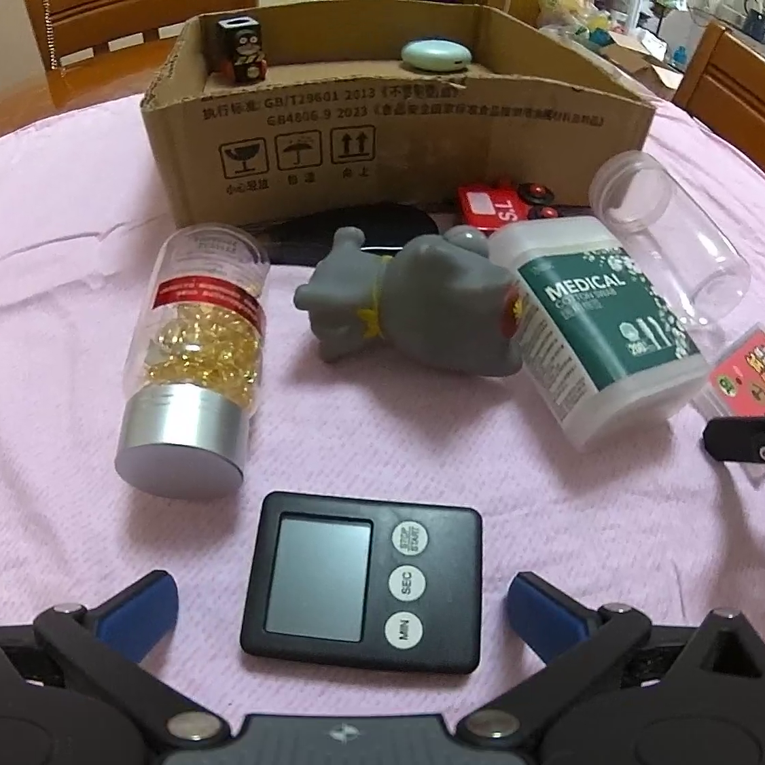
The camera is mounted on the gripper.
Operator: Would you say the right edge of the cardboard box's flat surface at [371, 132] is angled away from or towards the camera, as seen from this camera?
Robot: away from the camera
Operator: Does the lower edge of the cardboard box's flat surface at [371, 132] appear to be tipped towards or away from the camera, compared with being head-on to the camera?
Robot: away from the camera
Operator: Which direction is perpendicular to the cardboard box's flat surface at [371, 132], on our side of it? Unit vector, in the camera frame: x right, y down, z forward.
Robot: [0.22, 0.79, -0.57]
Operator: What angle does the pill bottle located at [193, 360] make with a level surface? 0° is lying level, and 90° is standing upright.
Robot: 6 deg
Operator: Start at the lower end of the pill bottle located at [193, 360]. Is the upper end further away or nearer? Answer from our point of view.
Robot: further away
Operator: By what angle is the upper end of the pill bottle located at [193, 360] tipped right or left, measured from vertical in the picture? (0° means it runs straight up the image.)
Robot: 9 deg right
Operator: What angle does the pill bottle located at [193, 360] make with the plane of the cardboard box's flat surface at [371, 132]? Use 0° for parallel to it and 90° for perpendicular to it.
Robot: 78 deg
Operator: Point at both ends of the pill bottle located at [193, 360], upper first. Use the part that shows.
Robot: [218, 224] and [176, 498]
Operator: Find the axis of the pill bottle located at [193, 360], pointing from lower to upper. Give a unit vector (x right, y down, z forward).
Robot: [-0.05, -0.87, 0.50]
